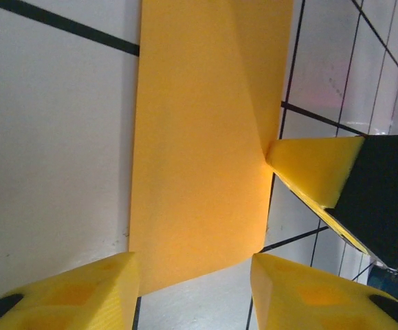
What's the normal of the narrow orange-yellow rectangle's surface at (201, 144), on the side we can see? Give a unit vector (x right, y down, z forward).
[0.69, 0.17, -0.70]

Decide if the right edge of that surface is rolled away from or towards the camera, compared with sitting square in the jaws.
away

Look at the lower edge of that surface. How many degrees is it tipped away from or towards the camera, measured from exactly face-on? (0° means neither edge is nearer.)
away by 9 degrees

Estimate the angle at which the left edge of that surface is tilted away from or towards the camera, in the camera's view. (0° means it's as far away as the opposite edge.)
towards by 45 degrees

